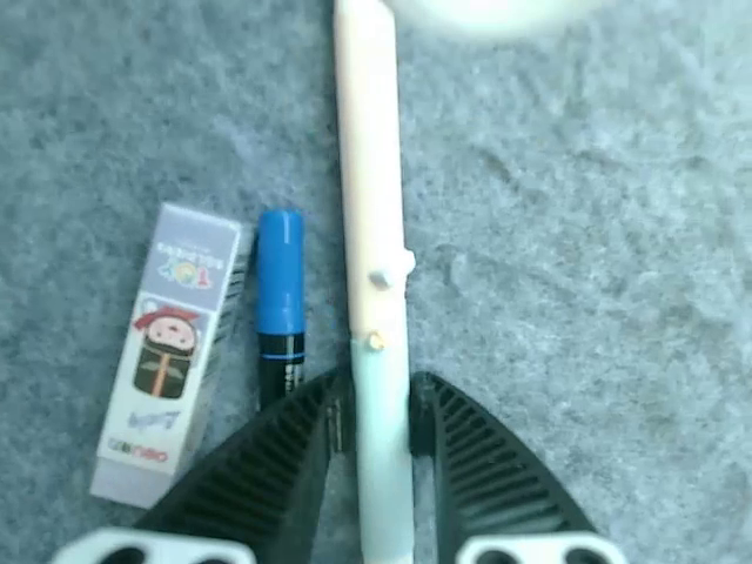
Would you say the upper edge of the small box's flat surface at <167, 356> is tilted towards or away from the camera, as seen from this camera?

Towards.

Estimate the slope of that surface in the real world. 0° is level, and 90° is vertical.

1°.

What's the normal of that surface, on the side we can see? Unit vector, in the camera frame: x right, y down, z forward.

(0.01, 0.09, -1.00)

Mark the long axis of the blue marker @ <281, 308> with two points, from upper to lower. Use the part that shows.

<282, 209> and <280, 409>

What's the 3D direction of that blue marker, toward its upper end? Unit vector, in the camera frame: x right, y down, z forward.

(0.04, -0.99, -0.15)

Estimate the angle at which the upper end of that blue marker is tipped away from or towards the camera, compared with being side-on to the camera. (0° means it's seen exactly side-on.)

12° towards.

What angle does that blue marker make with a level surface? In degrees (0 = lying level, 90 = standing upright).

3°.

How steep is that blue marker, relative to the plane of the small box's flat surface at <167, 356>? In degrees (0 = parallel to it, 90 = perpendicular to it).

4°.

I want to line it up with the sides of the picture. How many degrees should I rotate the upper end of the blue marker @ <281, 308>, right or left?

0°.

